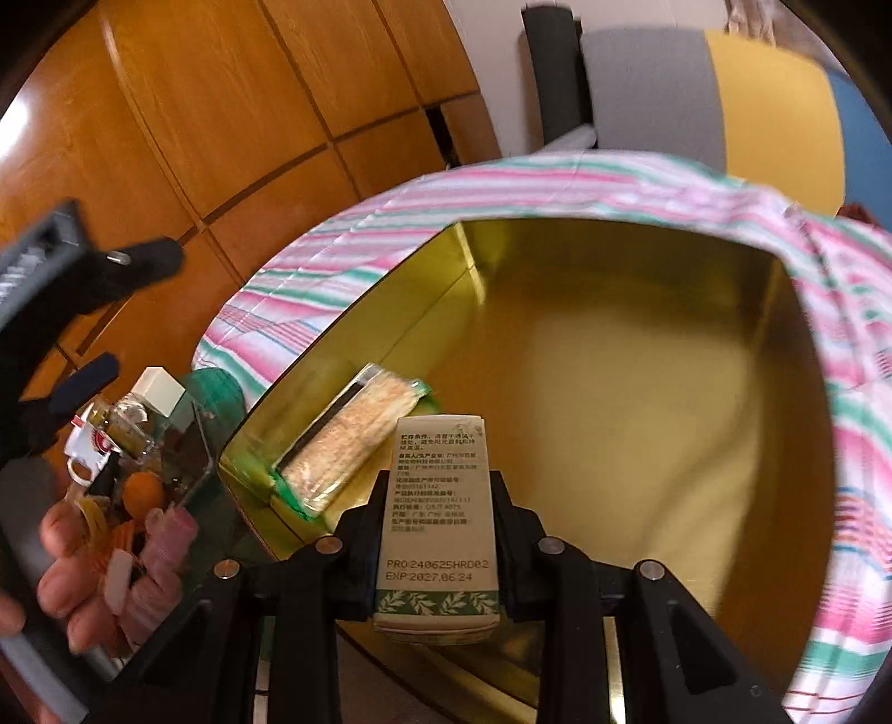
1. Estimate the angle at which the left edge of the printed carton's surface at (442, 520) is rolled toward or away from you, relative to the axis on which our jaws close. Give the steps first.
Normal (right, down, forward): (-0.03, -0.82, -0.57)
Line between the fingertips: (1.00, 0.00, 0.03)
Result: 3° away
